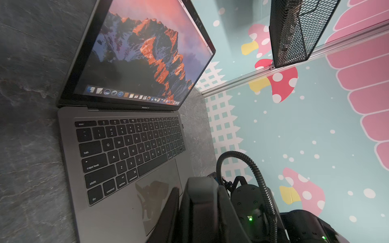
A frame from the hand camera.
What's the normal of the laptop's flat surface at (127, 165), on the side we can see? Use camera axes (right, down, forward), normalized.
x=0.90, y=-0.23, z=-0.37
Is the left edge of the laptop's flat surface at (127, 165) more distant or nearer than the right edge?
Nearer.
